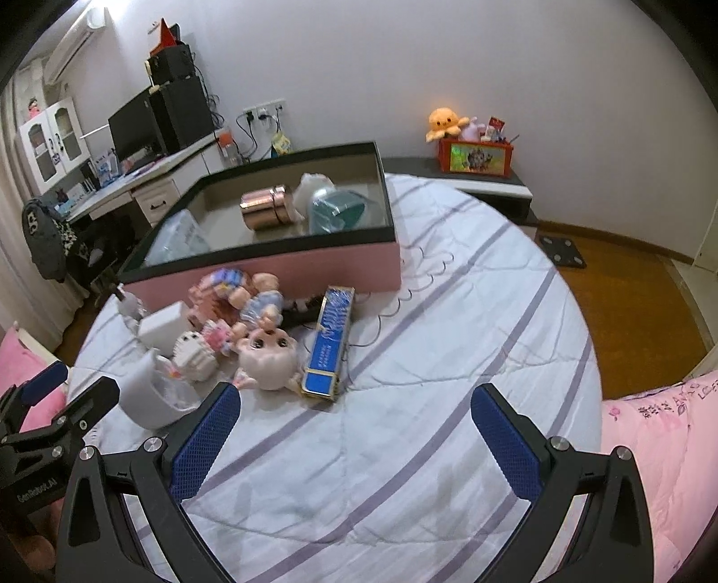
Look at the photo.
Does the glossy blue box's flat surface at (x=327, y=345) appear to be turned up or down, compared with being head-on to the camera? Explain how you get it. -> Normal (right, down, forward): (-0.02, -0.56, -0.83)
Result: Up.
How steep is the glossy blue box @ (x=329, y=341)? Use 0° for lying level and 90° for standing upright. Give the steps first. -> Ends: lower (x=316, y=397); upper (x=343, y=285)
Axis, upper to lower (right, down, forward): (-0.17, 0.82, -0.55)
Up: (-0.12, -0.69, -0.72)
Result: 9 deg.
